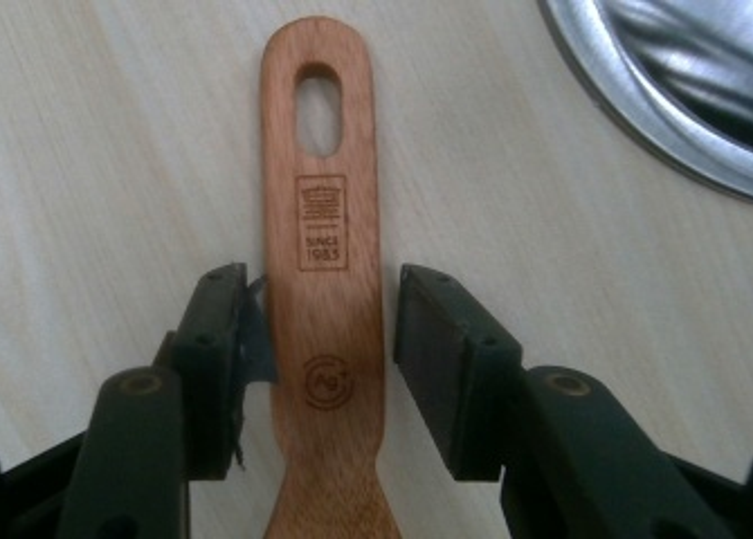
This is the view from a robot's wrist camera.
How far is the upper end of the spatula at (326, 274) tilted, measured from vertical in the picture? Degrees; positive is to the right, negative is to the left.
-3
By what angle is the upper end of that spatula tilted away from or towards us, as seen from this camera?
1° away.
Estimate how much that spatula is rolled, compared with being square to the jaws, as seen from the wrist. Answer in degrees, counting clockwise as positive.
-4
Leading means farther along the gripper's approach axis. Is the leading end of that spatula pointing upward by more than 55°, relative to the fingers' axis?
Yep.
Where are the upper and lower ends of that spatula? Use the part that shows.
(310, 18) and (341, 535)
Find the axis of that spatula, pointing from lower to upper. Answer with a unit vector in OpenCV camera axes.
[-0.06, -1.00, 0.01]
